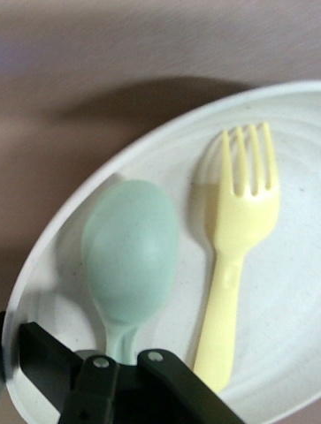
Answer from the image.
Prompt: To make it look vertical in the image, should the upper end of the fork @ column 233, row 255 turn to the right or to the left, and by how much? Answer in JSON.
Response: {"turn": "left", "degrees": 12}

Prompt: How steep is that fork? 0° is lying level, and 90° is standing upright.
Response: 2 deg

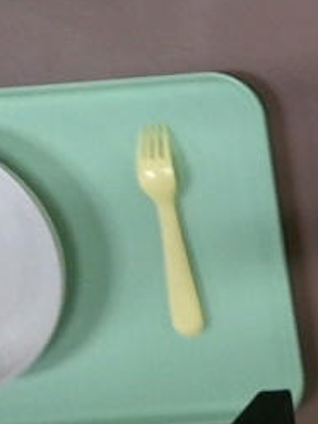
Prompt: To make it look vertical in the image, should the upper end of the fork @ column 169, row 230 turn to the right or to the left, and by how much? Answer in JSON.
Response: {"turn": "right", "degrees": 12}

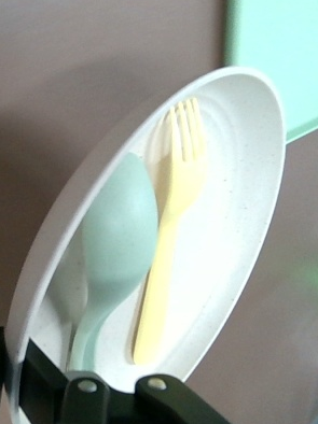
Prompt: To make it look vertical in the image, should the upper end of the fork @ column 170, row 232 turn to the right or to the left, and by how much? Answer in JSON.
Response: {"turn": "left", "degrees": 13}

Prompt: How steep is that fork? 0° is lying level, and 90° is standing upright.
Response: 6 deg

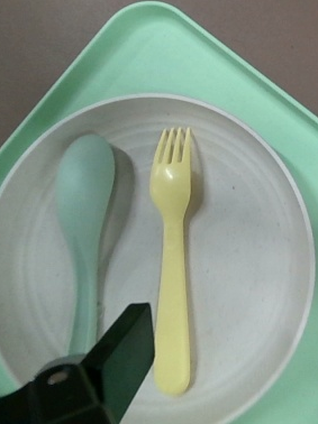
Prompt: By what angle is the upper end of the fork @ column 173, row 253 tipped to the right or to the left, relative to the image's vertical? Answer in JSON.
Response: {"direction": "none", "degrees": 0}

